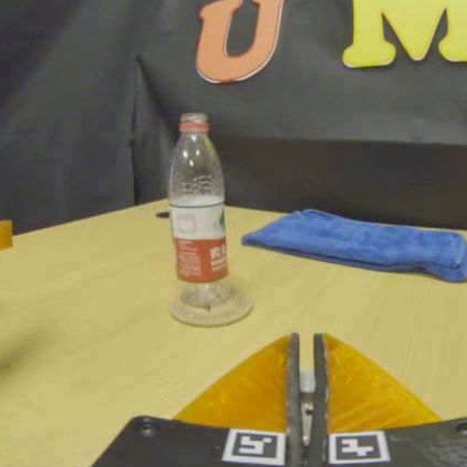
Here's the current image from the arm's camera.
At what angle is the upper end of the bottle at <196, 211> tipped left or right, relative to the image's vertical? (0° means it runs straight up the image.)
5 deg left

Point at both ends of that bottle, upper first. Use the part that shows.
<192, 113> and <208, 309>

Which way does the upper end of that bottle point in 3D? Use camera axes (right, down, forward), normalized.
(-0.07, -0.99, -0.11)

